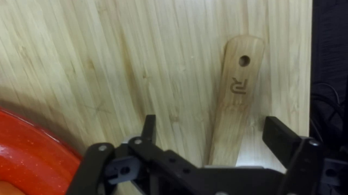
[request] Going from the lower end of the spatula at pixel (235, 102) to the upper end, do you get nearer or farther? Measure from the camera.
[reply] Nearer
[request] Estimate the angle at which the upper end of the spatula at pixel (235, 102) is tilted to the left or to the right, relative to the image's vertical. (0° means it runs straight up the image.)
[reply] 10 deg right
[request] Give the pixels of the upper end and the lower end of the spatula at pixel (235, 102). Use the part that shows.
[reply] (247, 35) and (223, 168)
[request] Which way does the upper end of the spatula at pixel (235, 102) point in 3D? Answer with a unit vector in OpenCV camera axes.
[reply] [0.07, -0.95, -0.31]
